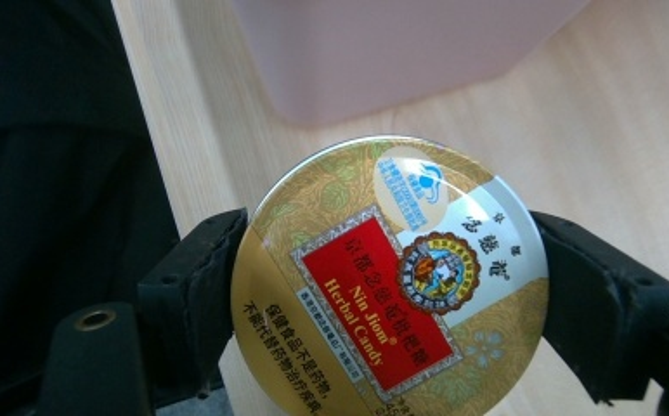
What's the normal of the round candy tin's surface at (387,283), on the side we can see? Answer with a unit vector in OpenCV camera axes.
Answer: (-0.01, 0.10, -1.00)
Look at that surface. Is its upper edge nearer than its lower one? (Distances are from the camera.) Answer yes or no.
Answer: Yes.
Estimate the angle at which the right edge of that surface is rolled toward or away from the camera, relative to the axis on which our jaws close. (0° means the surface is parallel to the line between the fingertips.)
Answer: Away by 1°.
